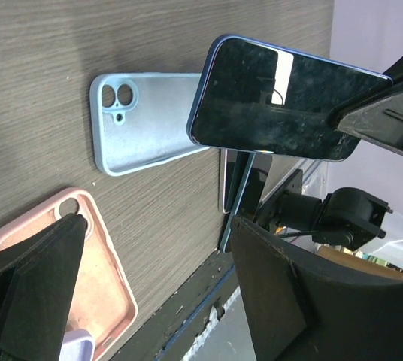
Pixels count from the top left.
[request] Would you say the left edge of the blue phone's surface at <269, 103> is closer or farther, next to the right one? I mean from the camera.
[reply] closer
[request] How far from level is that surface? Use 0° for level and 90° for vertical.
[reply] 36°
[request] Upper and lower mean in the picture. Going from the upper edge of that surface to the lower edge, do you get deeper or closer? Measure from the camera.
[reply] deeper
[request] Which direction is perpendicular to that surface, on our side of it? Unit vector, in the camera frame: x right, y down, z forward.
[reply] x=0.34, y=0.51, z=-0.79
